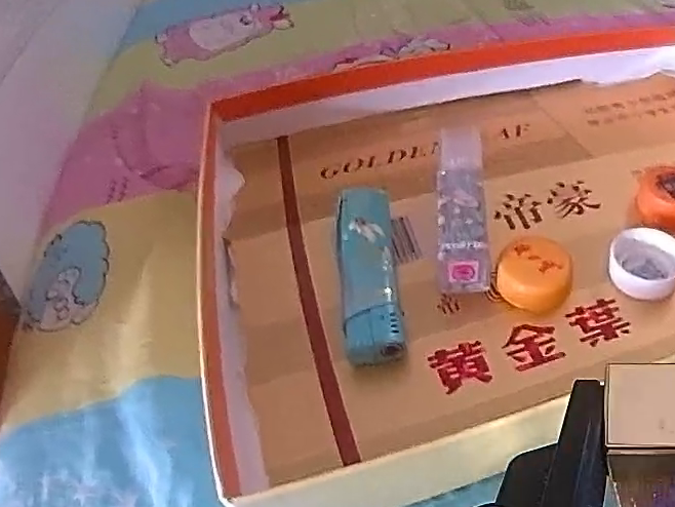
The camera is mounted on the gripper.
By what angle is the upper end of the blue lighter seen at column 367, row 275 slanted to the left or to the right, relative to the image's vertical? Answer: To the left by 6 degrees.
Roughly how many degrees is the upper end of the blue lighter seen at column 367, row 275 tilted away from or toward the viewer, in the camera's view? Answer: Away from the viewer by 43 degrees.
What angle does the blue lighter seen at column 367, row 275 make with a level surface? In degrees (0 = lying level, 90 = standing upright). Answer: 5 degrees.
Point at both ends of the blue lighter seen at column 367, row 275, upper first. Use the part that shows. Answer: column 361, row 186 and column 378, row 363
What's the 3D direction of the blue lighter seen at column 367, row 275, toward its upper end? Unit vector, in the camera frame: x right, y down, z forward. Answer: x=-0.03, y=-0.72, z=0.69
